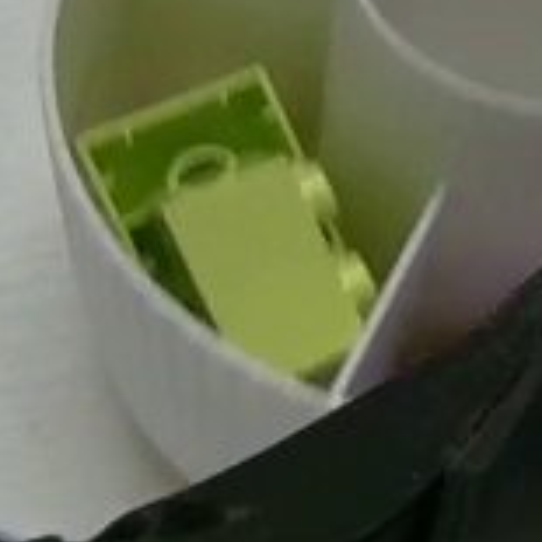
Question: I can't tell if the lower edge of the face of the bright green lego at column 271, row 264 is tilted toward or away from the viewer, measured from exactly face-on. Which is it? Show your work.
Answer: Normal (right, down, forward): (0.10, -0.15, -0.98)
Result: Toward the viewer.

